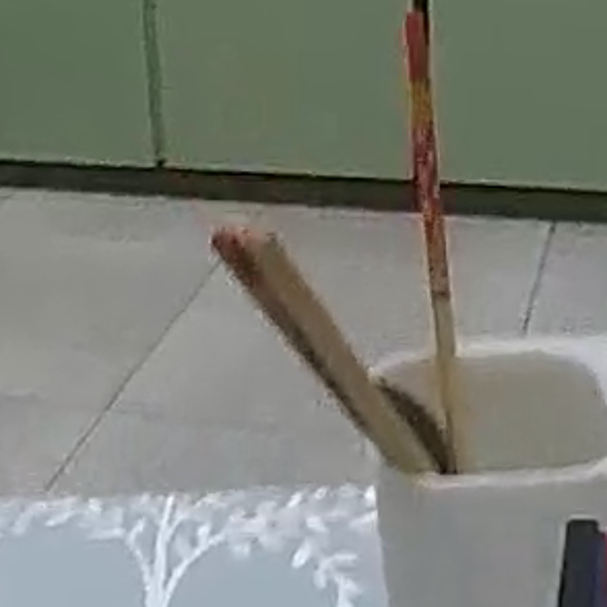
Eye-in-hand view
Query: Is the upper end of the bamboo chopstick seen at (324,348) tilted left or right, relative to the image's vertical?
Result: Left.
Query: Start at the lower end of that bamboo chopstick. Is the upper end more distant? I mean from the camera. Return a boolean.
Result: False
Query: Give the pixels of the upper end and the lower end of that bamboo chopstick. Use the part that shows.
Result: (228,219) and (423,475)
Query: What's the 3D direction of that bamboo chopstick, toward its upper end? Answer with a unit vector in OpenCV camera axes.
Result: (-0.46, -0.61, -0.65)
